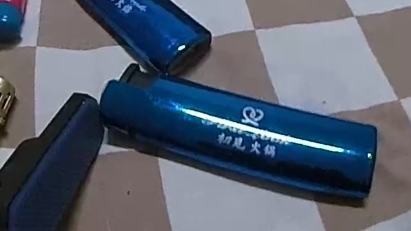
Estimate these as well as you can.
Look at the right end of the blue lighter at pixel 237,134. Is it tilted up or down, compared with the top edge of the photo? Down
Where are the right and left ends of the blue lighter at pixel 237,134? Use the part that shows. 374,168 and 104,88
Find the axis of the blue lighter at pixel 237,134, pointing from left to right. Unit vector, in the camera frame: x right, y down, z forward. (0.94, 0.30, -0.20)
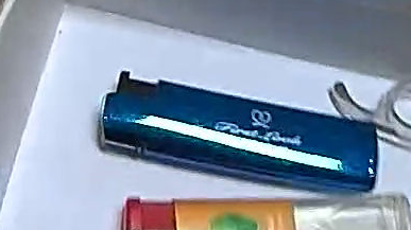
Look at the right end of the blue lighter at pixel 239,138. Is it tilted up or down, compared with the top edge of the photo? Down
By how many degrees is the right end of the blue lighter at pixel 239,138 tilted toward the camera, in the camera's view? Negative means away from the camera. -10
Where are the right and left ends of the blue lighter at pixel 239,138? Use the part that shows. 378,163 and 102,107
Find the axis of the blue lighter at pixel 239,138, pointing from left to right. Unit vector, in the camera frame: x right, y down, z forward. (0.97, 0.21, 0.11)
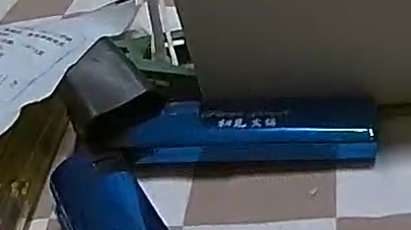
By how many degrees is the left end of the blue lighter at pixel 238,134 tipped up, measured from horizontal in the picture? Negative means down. -2
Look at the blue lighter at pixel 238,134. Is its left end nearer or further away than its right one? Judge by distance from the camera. Further away
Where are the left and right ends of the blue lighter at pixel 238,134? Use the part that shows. 100,141 and 376,130
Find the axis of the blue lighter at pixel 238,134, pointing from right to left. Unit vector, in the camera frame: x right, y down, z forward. (-0.95, 0.03, 0.29)
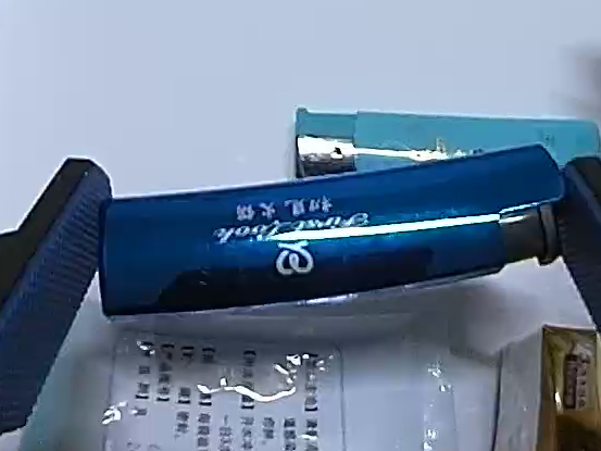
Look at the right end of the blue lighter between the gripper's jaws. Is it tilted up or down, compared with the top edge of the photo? Up
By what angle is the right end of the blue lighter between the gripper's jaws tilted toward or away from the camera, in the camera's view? Away from the camera by 4°
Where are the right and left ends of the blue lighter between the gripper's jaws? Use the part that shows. 572,191 and 96,262
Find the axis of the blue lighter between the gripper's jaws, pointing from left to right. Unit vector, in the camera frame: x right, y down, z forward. (0.99, -0.14, 0.01)
